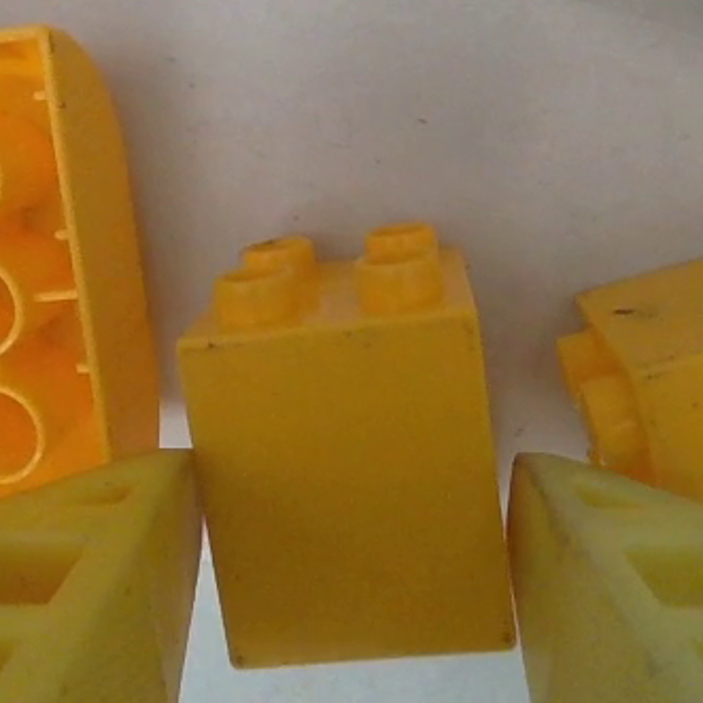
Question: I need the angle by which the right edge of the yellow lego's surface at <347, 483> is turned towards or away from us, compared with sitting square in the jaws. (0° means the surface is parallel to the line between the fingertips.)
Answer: Towards by 4 degrees

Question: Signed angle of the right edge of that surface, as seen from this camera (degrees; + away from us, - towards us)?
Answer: -5

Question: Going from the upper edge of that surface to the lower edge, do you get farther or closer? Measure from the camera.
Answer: Farther

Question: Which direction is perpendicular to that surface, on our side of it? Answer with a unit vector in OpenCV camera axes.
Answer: [-0.08, 0.31, -0.95]

